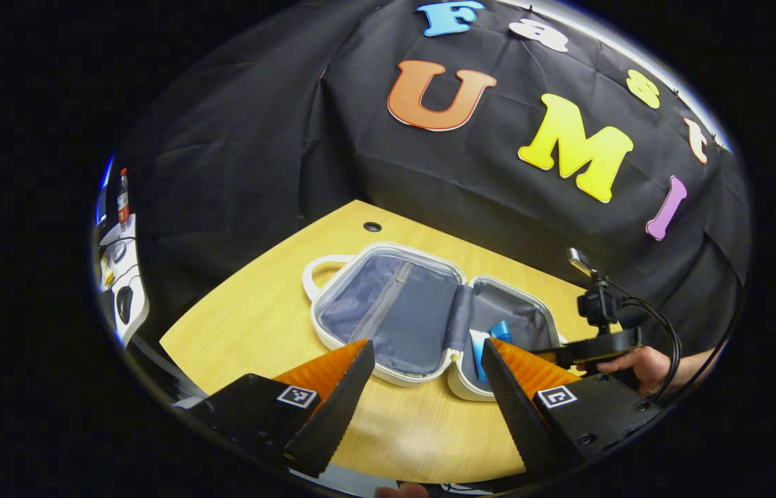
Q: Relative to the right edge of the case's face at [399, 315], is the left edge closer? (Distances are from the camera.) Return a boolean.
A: True
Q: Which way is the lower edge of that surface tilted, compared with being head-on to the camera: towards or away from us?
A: Towards.
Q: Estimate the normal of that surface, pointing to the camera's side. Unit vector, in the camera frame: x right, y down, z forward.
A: [0.25, -0.78, -0.57]
